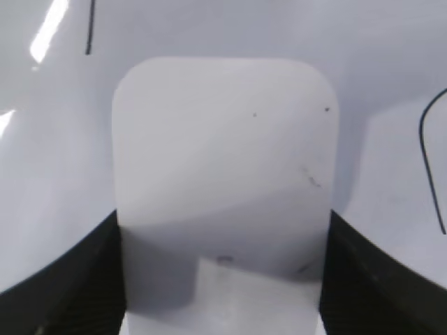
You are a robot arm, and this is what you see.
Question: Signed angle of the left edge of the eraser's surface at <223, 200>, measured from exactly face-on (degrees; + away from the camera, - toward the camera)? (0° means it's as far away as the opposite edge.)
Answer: 1

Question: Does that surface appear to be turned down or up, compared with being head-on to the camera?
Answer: Down.

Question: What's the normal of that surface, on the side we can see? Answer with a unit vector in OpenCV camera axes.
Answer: [-0.03, 0.18, -0.98]

